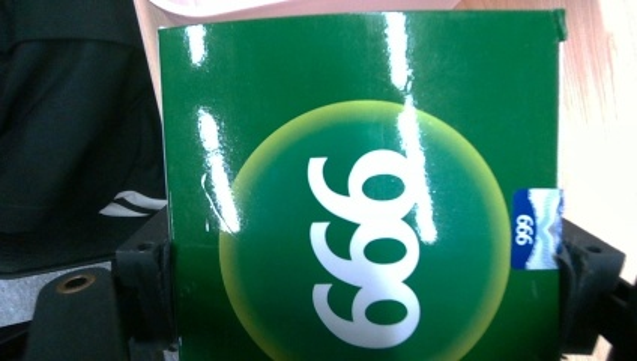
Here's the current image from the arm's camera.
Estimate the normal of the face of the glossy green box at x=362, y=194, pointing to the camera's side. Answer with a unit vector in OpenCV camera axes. (-0.04, 0.08, -1.00)
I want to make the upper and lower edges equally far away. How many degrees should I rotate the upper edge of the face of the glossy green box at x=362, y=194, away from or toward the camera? turn it away from the camera by 7°
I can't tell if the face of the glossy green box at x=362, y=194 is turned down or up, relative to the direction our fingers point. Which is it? up
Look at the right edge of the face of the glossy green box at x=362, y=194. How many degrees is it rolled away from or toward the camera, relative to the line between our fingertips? toward by 2°
